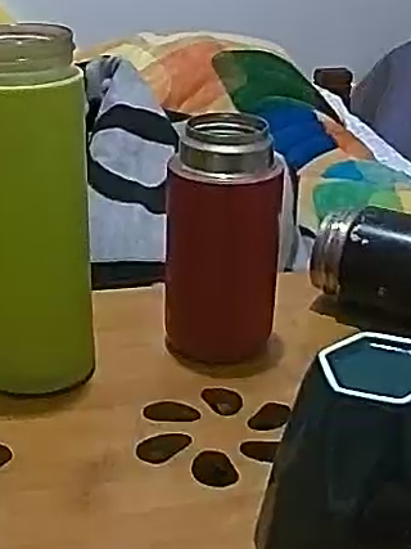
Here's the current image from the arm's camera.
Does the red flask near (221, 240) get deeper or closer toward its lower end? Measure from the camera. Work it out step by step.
Ends: lower (215, 367); upper (226, 113)
Axis, upper to lower (right, down, forward): (-0.03, 0.91, 0.42)
Result: deeper
